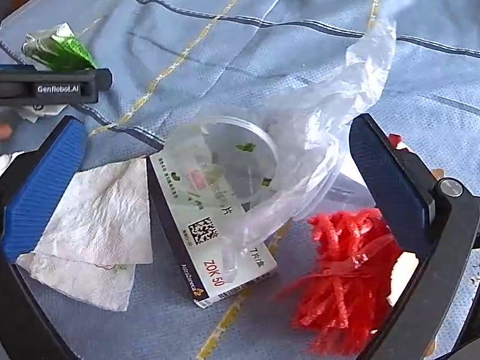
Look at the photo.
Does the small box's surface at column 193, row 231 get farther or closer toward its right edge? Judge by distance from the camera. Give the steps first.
Normal (right, down, forward): [-0.17, -0.43, -0.89]
Result: Closer.
